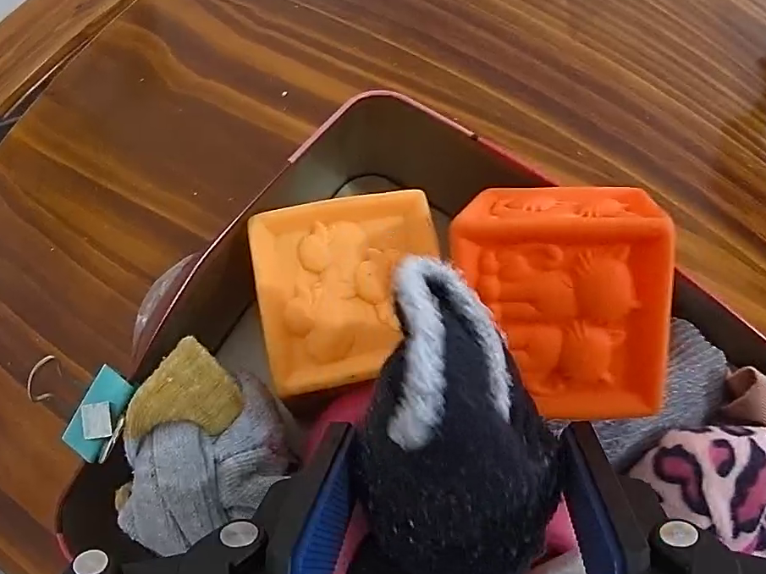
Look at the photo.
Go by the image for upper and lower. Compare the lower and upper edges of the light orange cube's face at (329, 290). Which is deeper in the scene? The upper edge
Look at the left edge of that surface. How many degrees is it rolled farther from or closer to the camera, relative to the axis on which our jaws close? Closer to the camera by 14°
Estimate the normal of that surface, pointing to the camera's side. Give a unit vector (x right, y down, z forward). (0.12, -0.25, -0.96)
